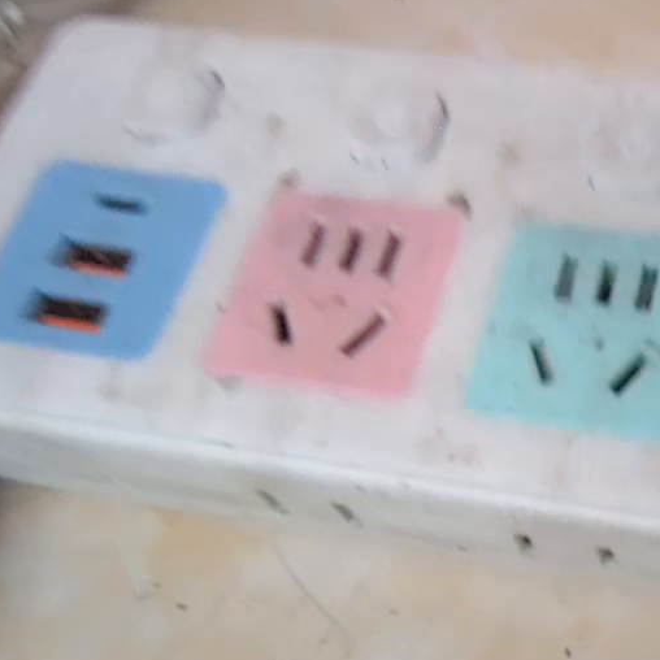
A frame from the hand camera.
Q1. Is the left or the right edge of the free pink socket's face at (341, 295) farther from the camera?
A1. left

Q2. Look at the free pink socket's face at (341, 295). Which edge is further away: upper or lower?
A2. upper

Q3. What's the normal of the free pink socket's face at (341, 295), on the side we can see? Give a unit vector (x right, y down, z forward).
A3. (-0.37, -0.54, -0.76)

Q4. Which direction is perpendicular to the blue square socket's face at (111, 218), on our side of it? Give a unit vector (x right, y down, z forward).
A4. (-0.36, -0.55, -0.75)

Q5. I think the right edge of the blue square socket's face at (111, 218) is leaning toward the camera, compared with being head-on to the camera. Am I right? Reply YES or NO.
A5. YES

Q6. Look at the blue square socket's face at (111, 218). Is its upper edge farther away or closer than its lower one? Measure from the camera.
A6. farther away

